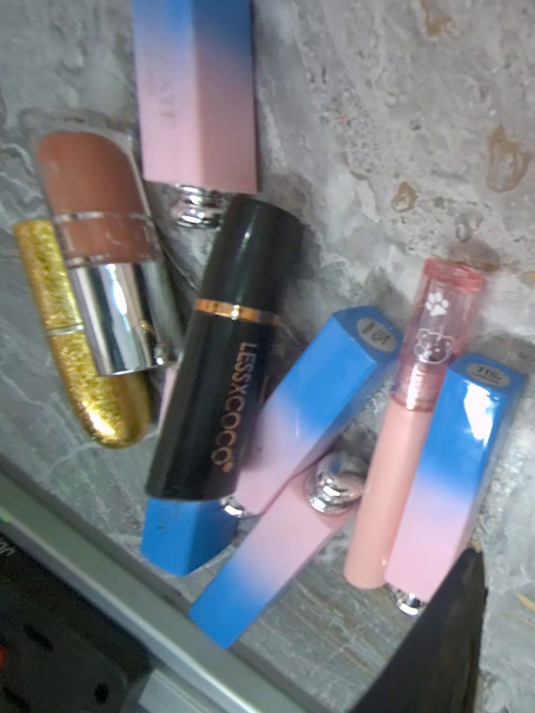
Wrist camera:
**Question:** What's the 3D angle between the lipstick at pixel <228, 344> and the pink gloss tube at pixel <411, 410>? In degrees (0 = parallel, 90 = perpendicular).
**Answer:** 12°

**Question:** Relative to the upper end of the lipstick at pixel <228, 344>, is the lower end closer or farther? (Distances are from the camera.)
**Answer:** Farther

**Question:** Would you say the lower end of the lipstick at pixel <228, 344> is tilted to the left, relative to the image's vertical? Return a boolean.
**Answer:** True

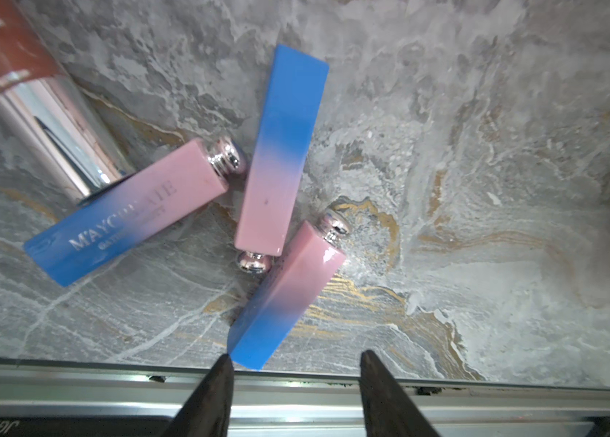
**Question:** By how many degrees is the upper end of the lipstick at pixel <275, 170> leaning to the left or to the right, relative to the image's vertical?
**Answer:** 13° right

